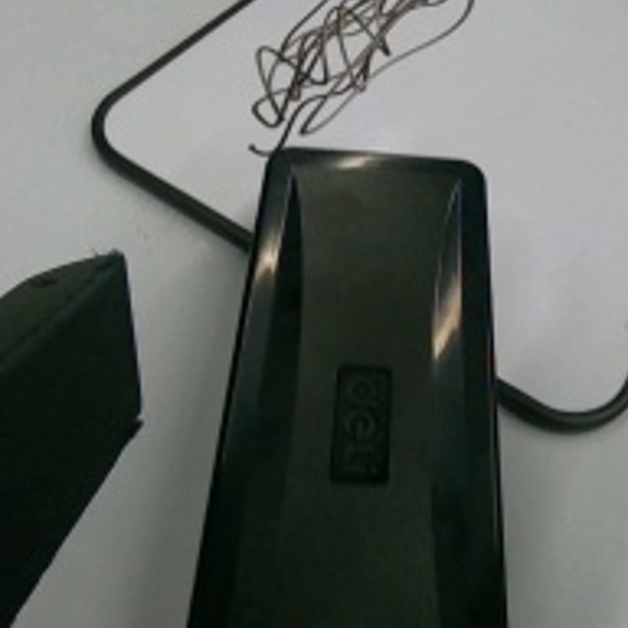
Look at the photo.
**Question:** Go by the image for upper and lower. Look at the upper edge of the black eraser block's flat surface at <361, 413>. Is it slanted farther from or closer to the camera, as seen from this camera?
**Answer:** Farther from the camera

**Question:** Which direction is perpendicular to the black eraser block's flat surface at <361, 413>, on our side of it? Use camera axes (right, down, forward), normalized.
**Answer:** [-0.01, -0.47, -0.88]

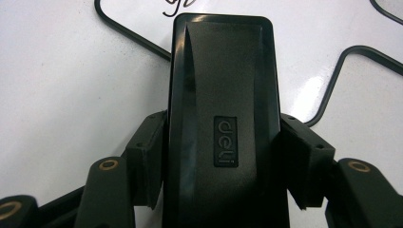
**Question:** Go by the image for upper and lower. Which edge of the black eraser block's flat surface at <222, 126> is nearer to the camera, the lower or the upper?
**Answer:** The lower edge

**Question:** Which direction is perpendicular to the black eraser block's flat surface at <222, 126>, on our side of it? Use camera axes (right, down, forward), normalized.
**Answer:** [0.03, -0.23, -0.97]

